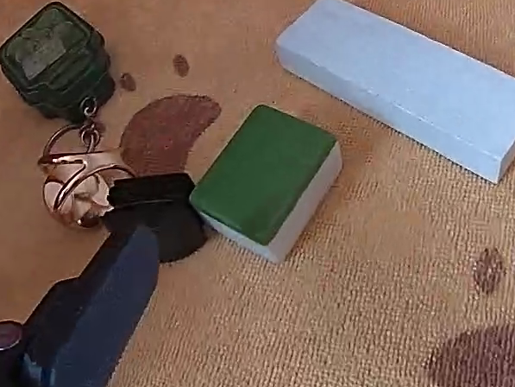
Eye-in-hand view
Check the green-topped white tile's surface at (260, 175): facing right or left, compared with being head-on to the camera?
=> Left
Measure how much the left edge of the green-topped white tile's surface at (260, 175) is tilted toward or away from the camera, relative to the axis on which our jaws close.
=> 7 degrees away
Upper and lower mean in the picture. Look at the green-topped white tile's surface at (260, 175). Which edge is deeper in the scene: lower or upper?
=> Upper
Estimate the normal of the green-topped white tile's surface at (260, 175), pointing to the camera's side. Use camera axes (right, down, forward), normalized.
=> x=-0.24, y=-0.43, z=-0.87
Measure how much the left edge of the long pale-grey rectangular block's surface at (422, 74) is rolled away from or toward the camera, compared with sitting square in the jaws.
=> 10 degrees away
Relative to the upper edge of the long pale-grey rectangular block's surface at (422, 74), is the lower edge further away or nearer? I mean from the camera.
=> Nearer
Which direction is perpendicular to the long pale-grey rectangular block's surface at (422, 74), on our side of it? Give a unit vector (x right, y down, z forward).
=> x=-0.31, y=-0.42, z=-0.85
